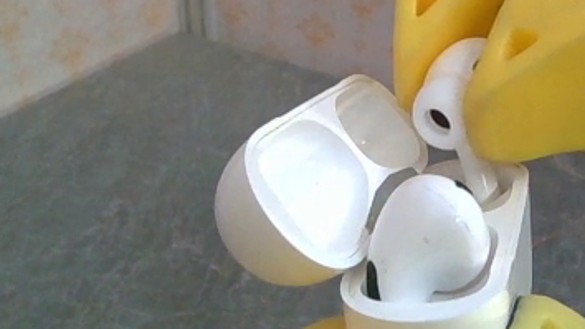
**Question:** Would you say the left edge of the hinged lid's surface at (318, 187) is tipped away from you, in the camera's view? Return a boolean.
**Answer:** false

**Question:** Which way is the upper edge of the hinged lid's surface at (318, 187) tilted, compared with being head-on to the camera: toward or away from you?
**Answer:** away

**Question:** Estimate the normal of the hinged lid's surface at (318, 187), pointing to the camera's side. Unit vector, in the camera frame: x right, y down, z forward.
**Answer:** x=0.66, y=-0.51, z=-0.54

